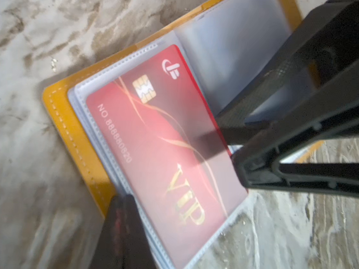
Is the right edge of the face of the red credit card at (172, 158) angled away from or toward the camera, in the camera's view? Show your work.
Normal (right, down, forward): x=0.57, y=0.04, z=-0.82
Result: Away
